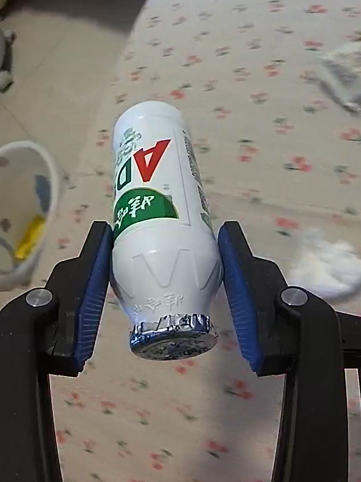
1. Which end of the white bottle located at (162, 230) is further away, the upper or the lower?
Upper.
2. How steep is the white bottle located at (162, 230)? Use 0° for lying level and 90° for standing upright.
13 degrees.
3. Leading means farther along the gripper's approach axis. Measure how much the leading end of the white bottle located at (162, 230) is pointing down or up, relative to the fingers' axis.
Up by 27 degrees.
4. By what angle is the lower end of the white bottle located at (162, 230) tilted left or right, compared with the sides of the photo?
Right by 6 degrees.
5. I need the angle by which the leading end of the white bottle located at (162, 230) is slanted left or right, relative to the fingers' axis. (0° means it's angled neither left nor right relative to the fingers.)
Left by 7 degrees.
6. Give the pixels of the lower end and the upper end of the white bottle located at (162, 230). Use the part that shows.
(177, 358) and (148, 101)
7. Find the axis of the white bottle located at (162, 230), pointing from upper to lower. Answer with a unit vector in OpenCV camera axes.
[0.12, 0.84, -0.52]
